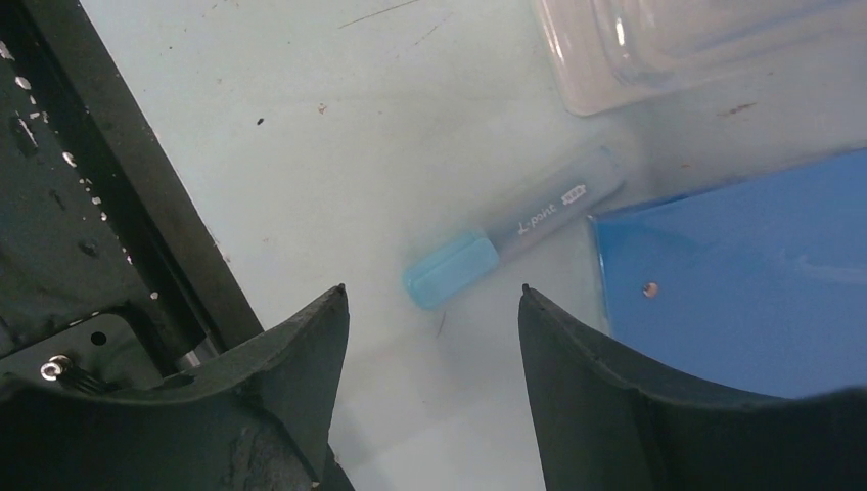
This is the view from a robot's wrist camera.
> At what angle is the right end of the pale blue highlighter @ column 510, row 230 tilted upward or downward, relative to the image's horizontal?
33 degrees up
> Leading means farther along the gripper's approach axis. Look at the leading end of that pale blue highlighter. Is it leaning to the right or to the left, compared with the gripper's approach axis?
right
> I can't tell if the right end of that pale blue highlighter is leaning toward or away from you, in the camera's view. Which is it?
away
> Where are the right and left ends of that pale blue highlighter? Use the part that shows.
column 617, row 160 and column 410, row 295
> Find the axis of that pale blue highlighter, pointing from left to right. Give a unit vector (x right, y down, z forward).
[0.84, -0.54, 0.11]
